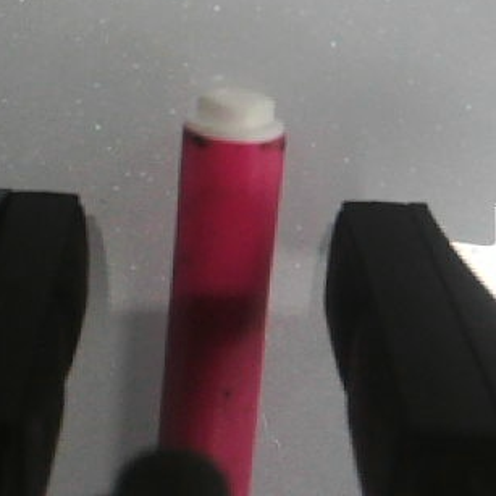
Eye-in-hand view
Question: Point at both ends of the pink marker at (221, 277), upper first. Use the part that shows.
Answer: (244, 90) and (195, 490)

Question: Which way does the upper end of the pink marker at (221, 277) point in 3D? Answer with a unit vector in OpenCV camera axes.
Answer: [0.12, -0.94, -0.32]

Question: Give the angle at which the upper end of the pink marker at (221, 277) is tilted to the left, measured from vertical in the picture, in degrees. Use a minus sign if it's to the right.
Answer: -7

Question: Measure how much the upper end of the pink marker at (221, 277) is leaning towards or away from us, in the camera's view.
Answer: 22° towards

